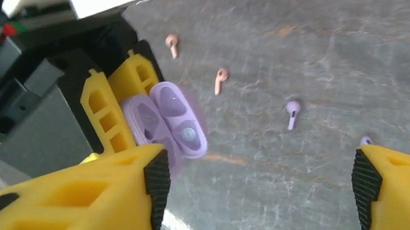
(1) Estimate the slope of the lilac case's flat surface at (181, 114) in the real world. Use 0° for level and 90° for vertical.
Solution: 28°
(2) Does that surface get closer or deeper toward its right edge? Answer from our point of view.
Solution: closer
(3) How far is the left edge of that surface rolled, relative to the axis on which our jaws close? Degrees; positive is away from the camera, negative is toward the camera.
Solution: -5
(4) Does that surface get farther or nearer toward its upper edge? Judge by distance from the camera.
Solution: nearer
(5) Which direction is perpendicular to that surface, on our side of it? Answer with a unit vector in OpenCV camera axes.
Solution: [-0.08, 0.26, -0.96]
